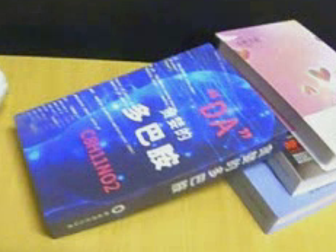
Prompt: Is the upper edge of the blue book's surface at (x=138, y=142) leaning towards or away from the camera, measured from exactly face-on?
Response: away

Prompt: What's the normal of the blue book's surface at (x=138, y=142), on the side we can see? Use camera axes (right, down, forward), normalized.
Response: x=-0.06, y=-0.64, z=-0.77

